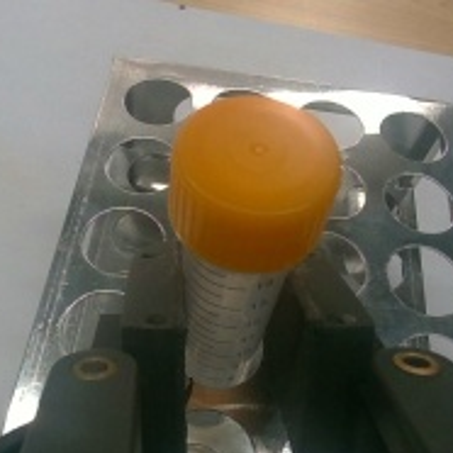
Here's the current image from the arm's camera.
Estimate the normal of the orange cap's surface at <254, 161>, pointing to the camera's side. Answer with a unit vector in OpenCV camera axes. [0.04, -0.52, -0.85]
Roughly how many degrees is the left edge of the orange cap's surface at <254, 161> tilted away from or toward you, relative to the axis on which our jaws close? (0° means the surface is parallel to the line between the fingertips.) 2 degrees away
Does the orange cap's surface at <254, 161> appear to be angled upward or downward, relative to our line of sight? up
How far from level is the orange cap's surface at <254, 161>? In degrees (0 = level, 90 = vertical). 8 degrees
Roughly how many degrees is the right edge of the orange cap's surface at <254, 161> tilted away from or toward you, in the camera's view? 6 degrees away
